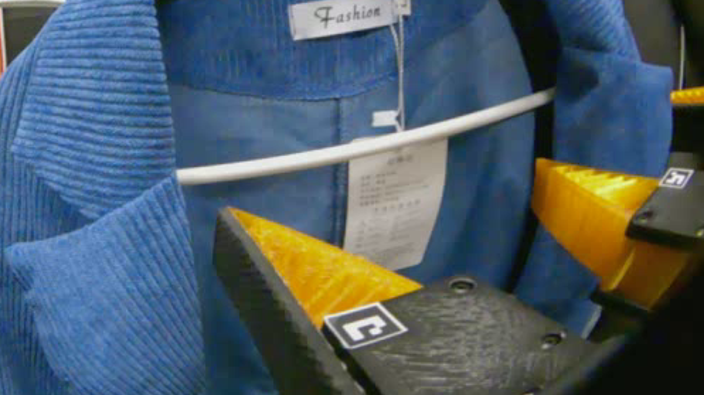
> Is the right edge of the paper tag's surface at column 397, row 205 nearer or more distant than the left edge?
More distant
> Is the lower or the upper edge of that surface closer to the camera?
The upper edge
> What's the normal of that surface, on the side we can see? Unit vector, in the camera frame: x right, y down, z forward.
[0.35, 0.42, -0.84]
